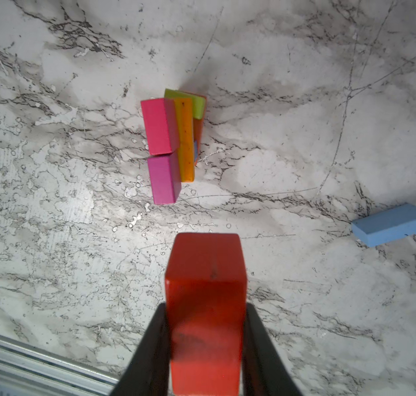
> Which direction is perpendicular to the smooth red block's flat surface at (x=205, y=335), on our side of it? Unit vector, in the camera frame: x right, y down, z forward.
(-0.02, 0.32, -0.95)
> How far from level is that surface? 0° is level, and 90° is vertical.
2°
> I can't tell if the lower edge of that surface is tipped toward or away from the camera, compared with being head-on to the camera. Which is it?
Away from the camera
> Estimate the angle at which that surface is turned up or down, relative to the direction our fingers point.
Up by 10°
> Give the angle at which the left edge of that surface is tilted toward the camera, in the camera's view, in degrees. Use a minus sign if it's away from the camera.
-2
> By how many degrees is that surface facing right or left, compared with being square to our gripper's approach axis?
Left by 2°
